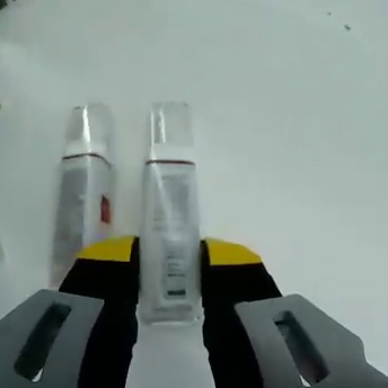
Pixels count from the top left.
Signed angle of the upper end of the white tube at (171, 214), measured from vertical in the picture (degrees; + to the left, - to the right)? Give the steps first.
Ends: upper (171, 103); lower (170, 323)
Result: 0
